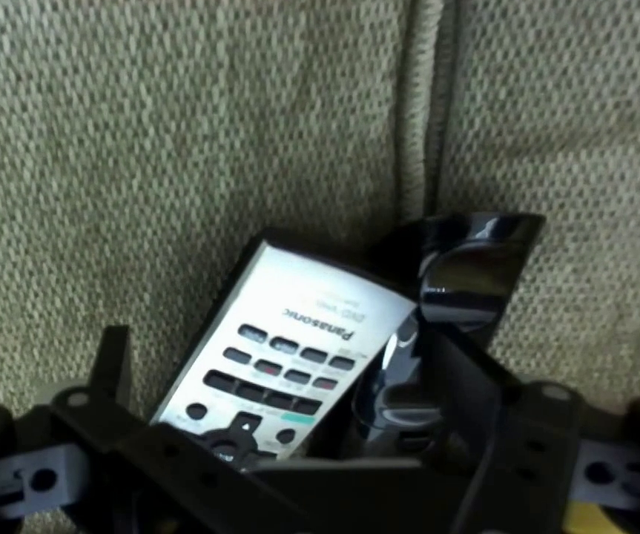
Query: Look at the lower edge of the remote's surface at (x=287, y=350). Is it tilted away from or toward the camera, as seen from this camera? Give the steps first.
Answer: Normal (right, down, forward): (0.23, 0.46, -0.86)
Result: away
